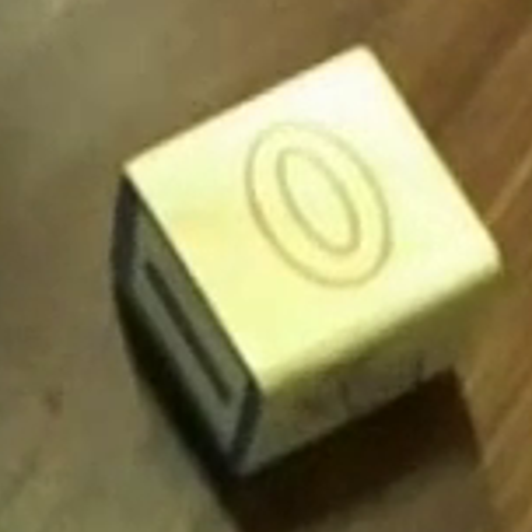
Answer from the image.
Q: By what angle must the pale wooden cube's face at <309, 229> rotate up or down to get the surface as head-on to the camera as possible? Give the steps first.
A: Normal (right, down, forward): [0.09, -0.43, -0.90]
Result: Turn it down by 26 deg.
